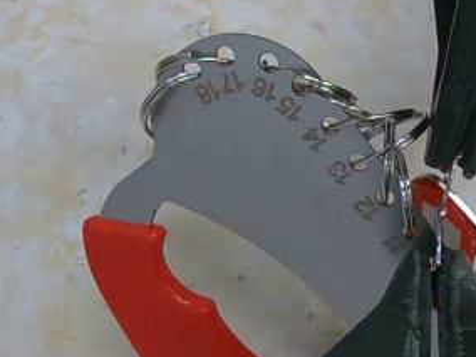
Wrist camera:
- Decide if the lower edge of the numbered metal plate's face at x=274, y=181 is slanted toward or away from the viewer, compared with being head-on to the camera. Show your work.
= Normal (right, down, forward): [-0.37, 0.37, -0.85]
Result: away
